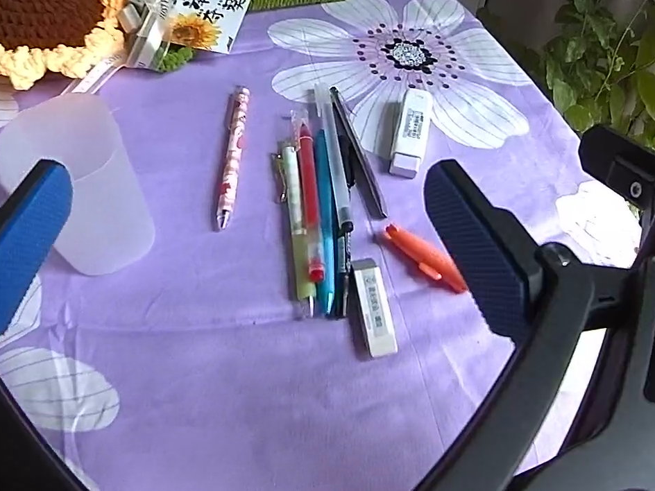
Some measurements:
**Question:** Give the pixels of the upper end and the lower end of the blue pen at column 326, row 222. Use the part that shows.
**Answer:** column 321, row 128 and column 329, row 315

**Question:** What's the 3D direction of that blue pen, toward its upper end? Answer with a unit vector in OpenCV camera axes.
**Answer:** (-0.05, -0.90, 0.43)

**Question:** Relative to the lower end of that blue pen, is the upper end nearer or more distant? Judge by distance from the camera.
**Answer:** more distant

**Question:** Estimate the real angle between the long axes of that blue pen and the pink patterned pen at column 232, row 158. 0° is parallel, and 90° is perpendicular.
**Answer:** 2°

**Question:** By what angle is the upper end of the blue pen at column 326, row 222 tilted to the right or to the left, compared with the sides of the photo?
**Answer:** 3° left

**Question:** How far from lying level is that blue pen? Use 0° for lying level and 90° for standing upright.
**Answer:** 1°

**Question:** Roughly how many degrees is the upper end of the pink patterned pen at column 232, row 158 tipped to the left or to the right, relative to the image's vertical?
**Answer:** 8° right

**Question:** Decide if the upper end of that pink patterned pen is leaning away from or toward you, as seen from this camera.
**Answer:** away

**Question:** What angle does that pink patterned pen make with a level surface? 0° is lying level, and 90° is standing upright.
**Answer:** 0°

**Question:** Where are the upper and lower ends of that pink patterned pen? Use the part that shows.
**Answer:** column 243, row 87 and column 222, row 230

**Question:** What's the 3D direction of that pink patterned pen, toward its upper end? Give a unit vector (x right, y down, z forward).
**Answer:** (-0.03, -0.90, 0.43)

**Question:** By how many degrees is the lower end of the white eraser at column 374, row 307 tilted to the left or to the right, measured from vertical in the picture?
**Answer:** 13° right

